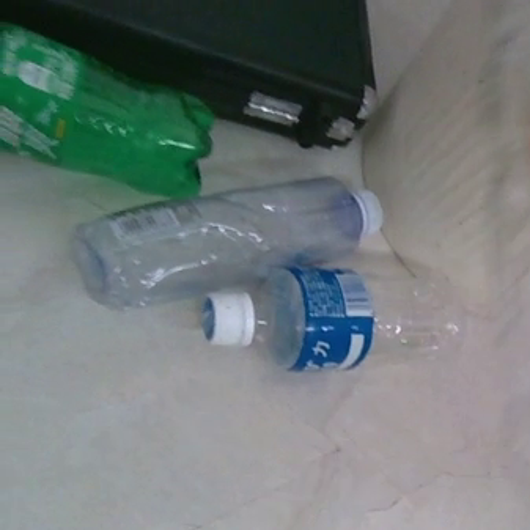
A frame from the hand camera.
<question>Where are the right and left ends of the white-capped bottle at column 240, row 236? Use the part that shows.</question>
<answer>column 380, row 206 and column 79, row 272</answer>
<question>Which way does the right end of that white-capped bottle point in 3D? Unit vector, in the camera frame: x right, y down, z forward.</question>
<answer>(0.86, -0.25, 0.44)</answer>
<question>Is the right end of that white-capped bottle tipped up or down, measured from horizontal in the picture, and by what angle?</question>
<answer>12 deg up</answer>
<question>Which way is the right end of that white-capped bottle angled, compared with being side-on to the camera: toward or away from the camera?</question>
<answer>Away</answer>
